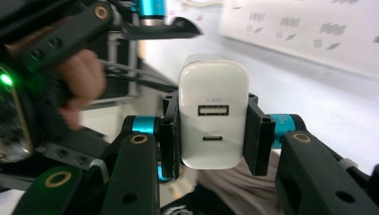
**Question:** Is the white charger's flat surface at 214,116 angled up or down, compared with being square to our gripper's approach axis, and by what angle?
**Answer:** 0 deg

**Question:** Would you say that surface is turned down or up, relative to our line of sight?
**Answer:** Down

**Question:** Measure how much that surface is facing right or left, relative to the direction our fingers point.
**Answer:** 1 deg left

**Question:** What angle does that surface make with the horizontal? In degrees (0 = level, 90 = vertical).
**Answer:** 52 deg

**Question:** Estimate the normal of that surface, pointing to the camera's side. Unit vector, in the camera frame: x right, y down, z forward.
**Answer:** x=-0.01, y=0.32, z=-0.95

